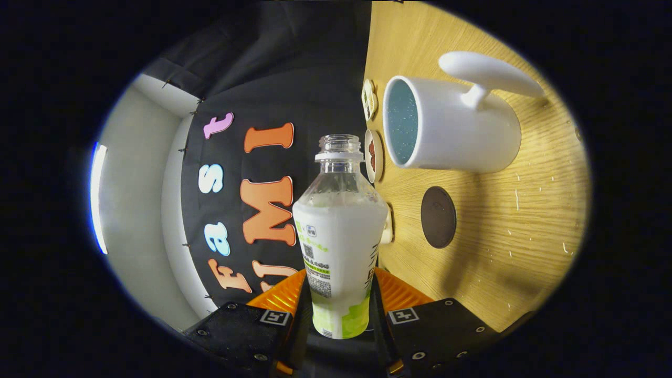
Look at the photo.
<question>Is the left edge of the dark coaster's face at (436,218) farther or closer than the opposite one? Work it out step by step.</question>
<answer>Normal (right, down, forward): (-1.00, 0.02, 0.00)
Result: farther</answer>
